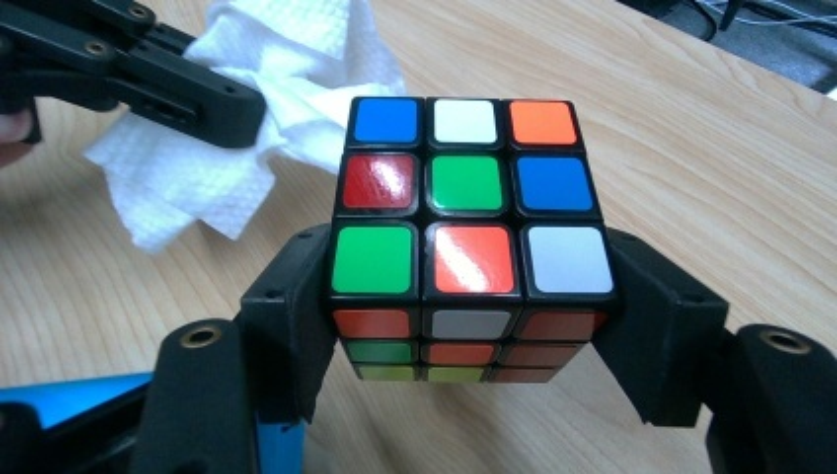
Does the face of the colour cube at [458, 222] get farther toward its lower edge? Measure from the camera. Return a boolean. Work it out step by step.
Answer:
Normal (right, down, forward): [-0.01, -0.53, -0.85]
Result: false
